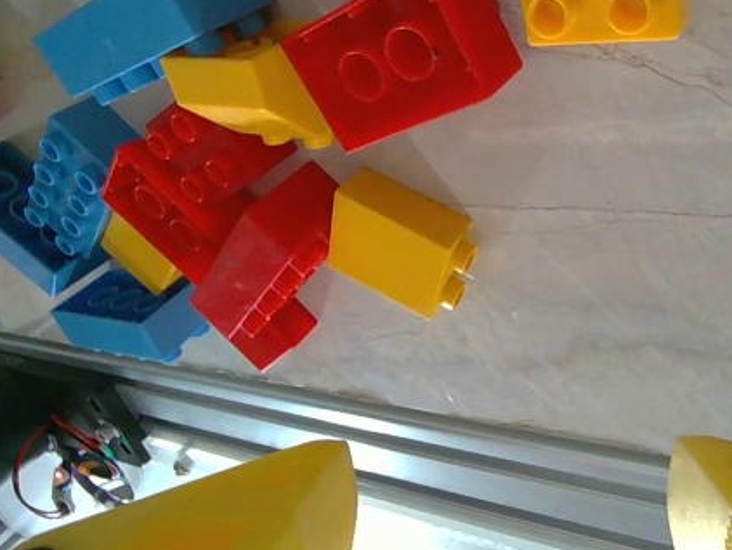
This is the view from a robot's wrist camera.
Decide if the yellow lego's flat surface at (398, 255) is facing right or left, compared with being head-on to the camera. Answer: Left
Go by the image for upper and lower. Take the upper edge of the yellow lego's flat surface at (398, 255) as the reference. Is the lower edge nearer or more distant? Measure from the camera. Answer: More distant
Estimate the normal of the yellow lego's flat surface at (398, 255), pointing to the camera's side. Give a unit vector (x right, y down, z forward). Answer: x=-0.53, y=0.58, z=-0.62
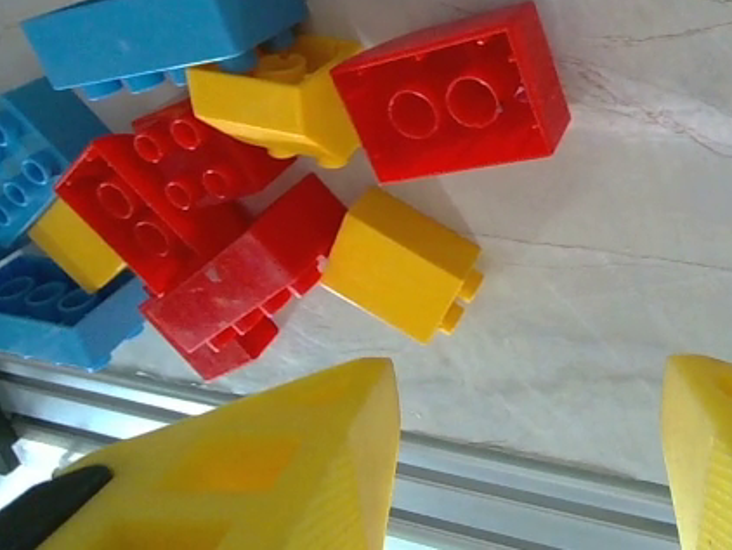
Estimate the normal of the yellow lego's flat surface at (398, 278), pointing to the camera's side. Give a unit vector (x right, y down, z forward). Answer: x=-0.43, y=0.59, z=-0.68
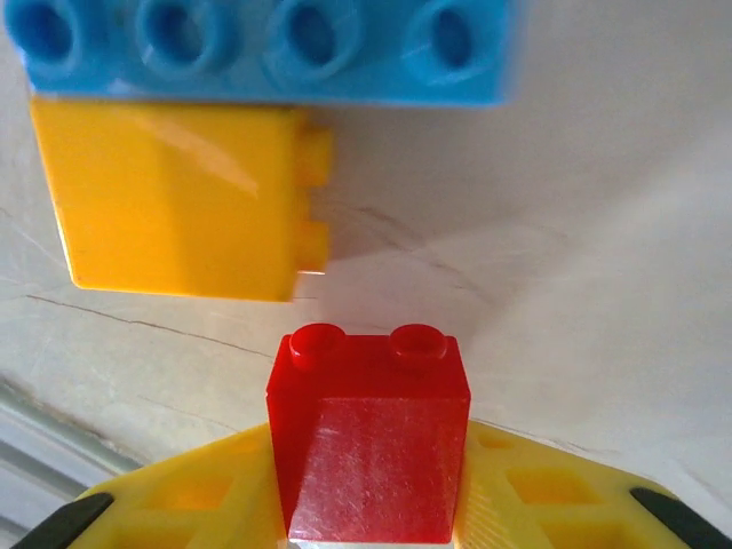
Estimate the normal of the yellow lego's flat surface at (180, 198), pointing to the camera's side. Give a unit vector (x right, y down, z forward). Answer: x=-0.06, y=0.43, z=-0.90
